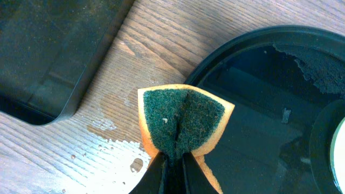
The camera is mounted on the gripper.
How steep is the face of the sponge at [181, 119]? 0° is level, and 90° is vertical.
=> 12°.
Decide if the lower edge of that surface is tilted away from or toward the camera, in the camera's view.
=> Toward.
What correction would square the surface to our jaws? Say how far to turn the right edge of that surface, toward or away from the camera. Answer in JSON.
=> {"turn": "toward", "degrees": 2}
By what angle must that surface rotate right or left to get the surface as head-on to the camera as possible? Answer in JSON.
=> {"turn": "left", "degrees": 5}
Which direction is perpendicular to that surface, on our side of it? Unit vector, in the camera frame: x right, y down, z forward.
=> [0.04, -0.34, -0.94]
